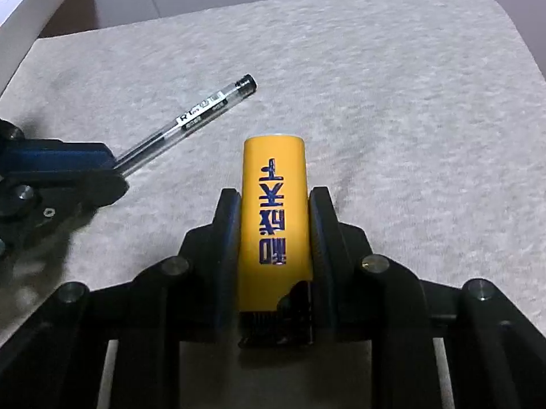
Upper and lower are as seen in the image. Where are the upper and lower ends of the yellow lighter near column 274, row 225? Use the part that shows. column 276, row 134 and column 272, row 314
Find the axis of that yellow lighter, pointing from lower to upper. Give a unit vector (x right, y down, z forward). [0.03, -0.92, 0.39]
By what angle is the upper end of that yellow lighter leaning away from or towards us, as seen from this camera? 21 degrees away
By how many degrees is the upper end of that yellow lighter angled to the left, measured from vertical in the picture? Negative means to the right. -1
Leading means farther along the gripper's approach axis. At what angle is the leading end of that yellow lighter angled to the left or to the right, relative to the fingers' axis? 2 degrees right
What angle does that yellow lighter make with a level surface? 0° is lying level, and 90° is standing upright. 0 degrees
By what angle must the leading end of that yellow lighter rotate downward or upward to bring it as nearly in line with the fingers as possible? turn it 36 degrees down
